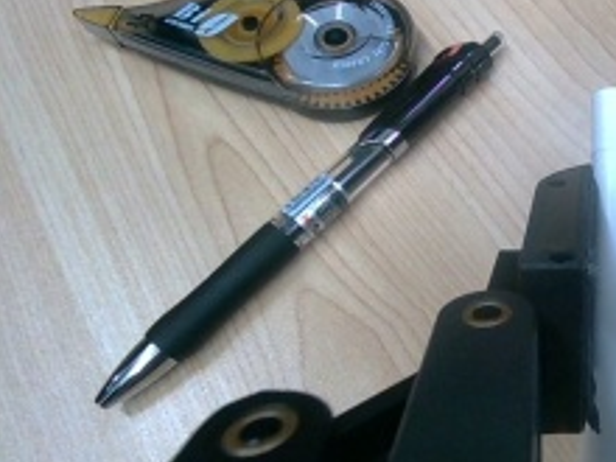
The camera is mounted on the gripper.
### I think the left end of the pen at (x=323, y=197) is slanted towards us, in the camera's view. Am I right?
yep

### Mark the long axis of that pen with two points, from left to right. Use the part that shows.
(x=103, y=406) and (x=497, y=31)

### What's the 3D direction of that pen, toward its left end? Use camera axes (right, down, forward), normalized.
[-0.67, 0.72, -0.17]

